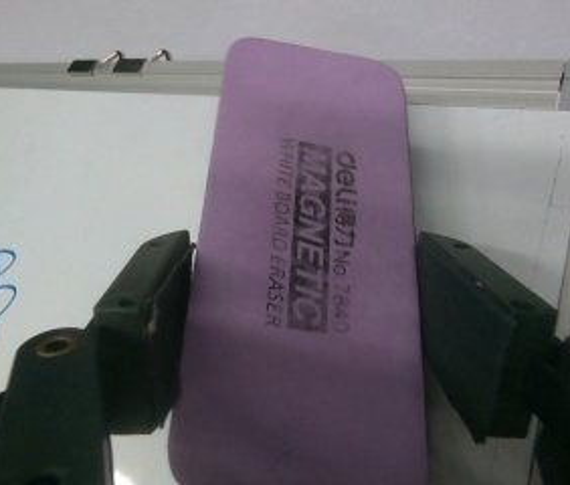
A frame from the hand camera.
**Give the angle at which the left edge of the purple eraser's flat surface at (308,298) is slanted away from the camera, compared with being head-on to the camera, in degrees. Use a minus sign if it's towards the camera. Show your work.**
Normal (right, down, forward): x=0.11, y=-0.36, z=-0.93
Result: -10

